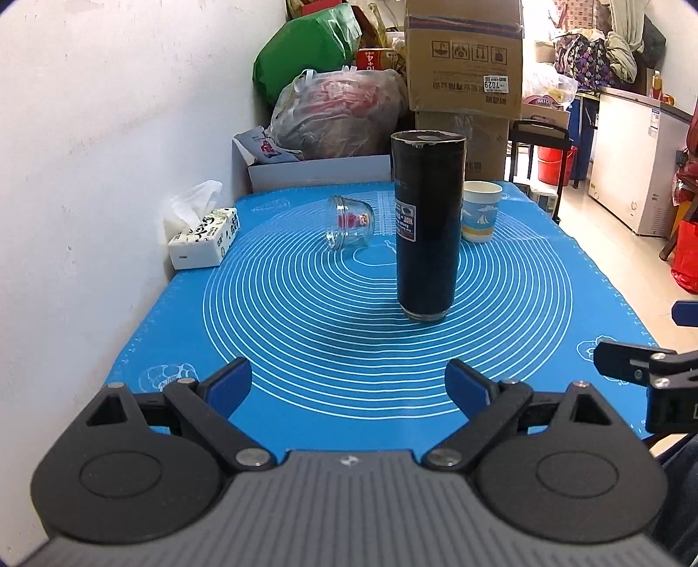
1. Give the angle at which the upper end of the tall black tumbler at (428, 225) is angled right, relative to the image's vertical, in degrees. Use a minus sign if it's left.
0
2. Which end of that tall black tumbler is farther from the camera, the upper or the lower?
Lower.
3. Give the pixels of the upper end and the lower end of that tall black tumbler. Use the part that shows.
(425, 130) and (426, 320)
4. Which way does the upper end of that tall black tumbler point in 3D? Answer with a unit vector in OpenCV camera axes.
x=-0.11, y=-0.83, z=-0.55
